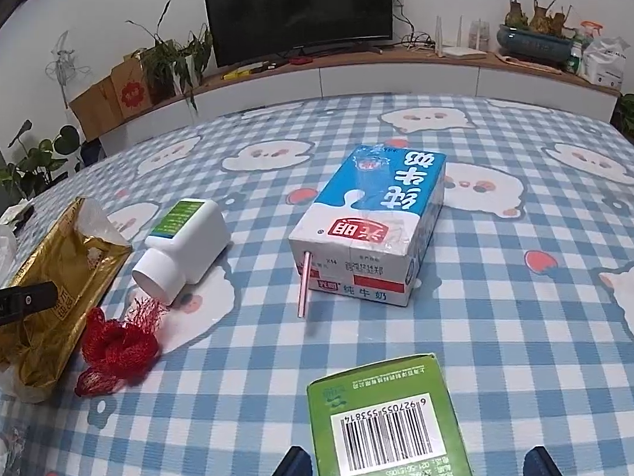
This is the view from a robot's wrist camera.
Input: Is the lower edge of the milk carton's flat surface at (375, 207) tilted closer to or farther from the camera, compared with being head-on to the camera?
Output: closer
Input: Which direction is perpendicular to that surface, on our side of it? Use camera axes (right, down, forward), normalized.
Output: [-0.21, -0.75, -0.63]
